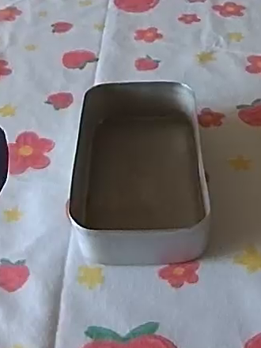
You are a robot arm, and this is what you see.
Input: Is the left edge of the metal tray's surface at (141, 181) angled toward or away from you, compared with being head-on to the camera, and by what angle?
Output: Away by 4 deg
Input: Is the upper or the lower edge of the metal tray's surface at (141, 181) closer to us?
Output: Lower
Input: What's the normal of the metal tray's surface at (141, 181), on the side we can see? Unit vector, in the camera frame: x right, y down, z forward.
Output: [-0.07, -0.67, -0.74]
